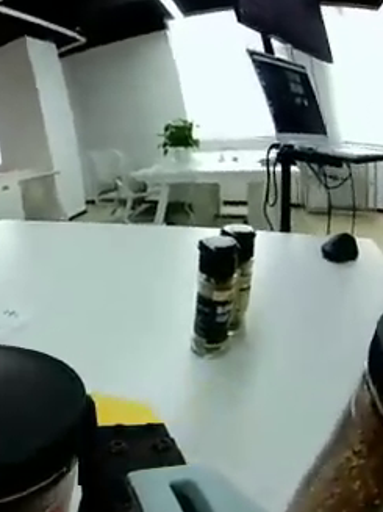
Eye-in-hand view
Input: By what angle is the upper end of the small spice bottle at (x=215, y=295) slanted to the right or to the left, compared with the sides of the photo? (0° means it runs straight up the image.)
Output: 5 degrees right.
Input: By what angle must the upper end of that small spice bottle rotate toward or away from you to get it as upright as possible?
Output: 0 degrees.
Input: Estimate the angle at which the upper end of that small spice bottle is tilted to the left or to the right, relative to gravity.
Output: 1 degree left.
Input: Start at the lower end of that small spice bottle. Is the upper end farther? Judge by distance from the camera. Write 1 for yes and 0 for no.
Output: 0
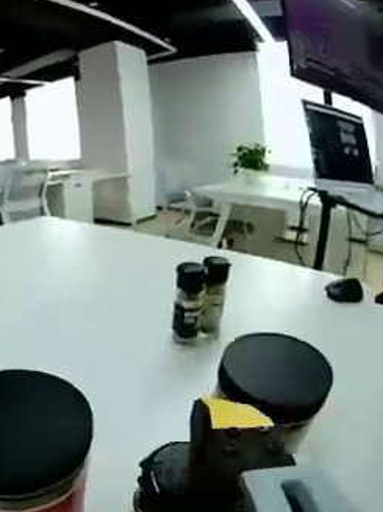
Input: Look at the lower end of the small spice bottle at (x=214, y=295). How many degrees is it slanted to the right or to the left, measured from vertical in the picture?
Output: 8 degrees left.
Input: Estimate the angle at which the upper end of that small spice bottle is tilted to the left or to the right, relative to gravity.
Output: 1 degree left.
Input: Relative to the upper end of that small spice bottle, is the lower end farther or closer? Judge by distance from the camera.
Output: Farther.
